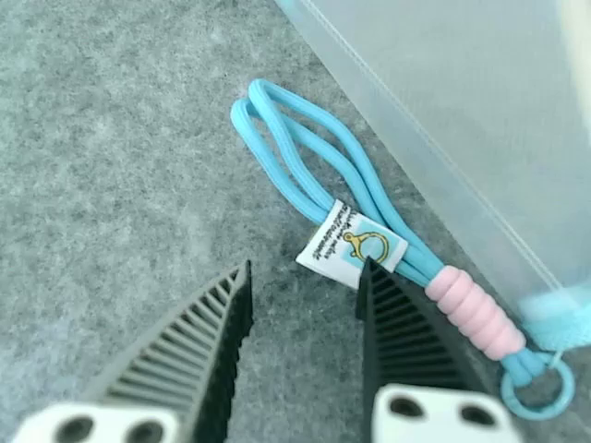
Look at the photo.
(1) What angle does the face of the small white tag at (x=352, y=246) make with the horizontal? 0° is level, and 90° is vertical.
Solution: 6 degrees
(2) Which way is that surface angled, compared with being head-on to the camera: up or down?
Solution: up
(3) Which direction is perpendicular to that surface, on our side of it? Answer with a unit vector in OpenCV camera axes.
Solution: [-0.02, -0.20, -0.98]
